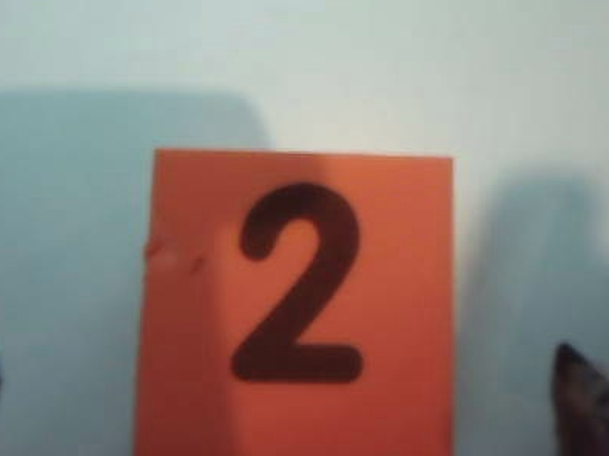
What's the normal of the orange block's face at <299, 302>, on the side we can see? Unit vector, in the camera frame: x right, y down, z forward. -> (0.02, 0.02, -1.00)
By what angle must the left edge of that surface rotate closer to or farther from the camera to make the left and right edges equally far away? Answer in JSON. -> {"turn": "farther", "degrees": 1}
